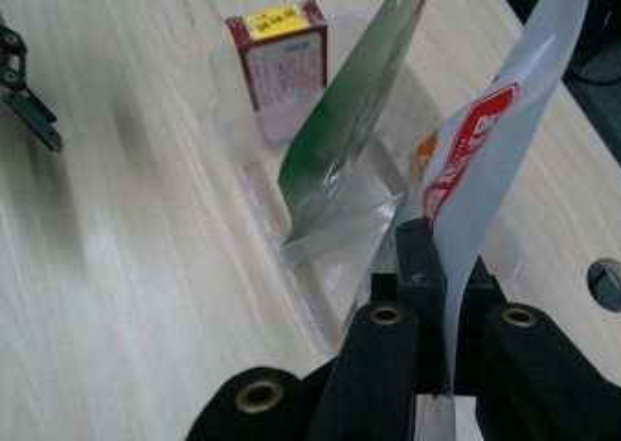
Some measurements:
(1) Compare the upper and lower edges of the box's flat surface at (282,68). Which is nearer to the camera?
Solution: the upper edge
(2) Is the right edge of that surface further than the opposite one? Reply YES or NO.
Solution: YES
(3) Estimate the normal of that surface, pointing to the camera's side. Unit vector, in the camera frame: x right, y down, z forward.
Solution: [0.37, 0.85, -0.37]
